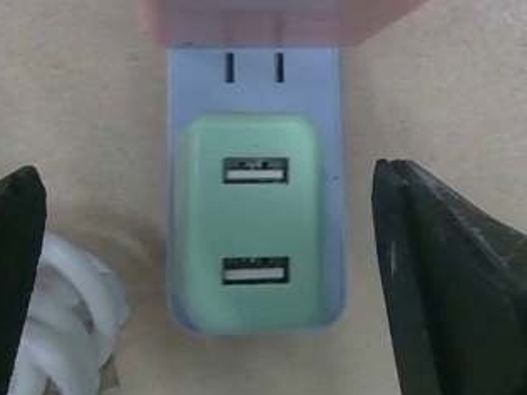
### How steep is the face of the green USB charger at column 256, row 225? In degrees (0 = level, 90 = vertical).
2 degrees.

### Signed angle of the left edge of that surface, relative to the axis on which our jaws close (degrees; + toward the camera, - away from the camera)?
-3

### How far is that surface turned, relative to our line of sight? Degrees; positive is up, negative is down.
-5

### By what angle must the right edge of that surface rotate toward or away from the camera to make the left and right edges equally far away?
Turn it away from the camera by 2 degrees.

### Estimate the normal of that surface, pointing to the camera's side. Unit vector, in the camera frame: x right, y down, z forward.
x=-0.03, y=0.04, z=-1.00

